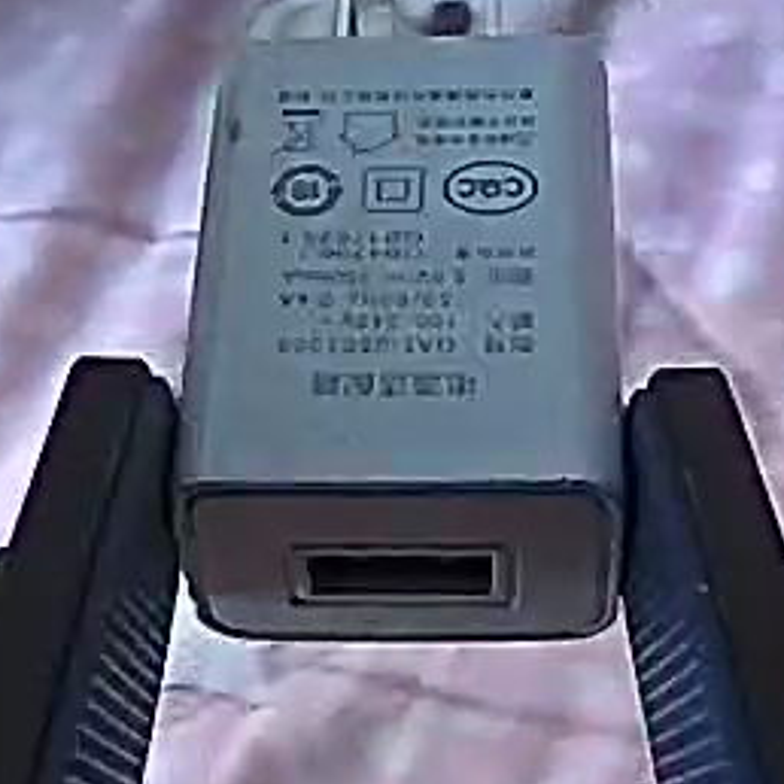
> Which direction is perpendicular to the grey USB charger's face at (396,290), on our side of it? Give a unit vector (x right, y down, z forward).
[0.02, -0.39, -0.92]
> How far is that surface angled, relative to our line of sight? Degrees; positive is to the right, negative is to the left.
2
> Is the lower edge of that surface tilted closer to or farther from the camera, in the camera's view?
Closer.
